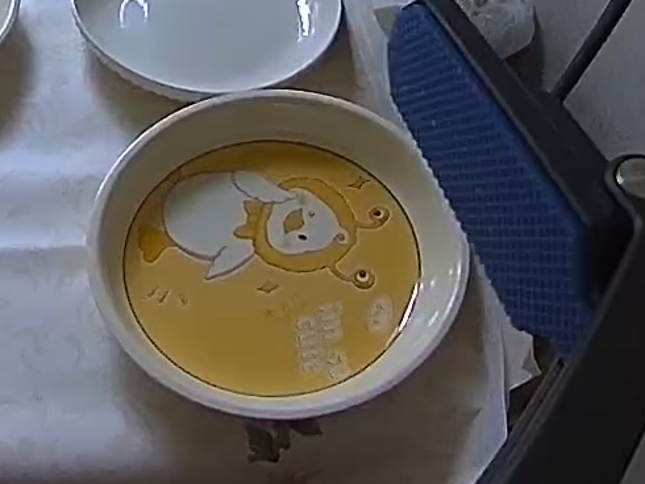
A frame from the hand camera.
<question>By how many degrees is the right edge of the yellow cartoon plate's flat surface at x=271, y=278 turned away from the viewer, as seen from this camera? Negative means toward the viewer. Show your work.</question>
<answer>Normal (right, down, forward): x=0.22, y=-0.41, z=-0.89
Result: 11</answer>
